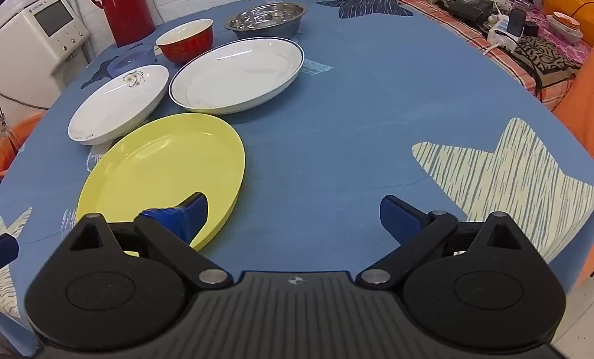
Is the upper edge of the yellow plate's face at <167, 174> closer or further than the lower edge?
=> further
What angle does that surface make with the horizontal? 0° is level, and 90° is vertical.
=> 1°
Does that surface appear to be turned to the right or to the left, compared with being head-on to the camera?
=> left
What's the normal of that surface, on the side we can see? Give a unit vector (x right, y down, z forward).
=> (-0.16, -0.61, -0.77)
